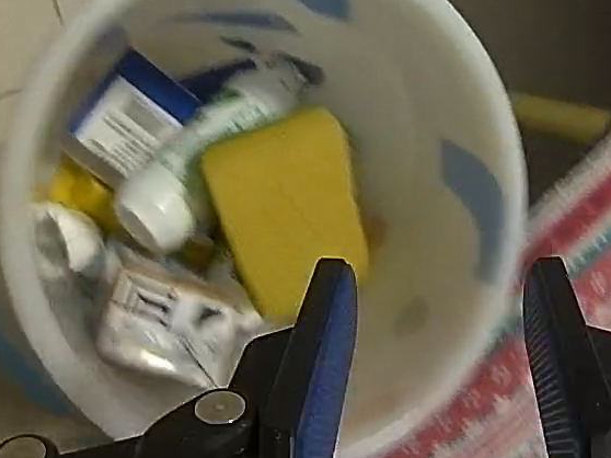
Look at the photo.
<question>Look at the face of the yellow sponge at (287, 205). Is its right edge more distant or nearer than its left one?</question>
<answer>More distant.</answer>
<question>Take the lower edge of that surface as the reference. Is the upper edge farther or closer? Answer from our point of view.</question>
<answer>Closer.</answer>
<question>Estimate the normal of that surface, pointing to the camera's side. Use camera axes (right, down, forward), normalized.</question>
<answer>x=0.25, y=0.26, z=-0.93</answer>
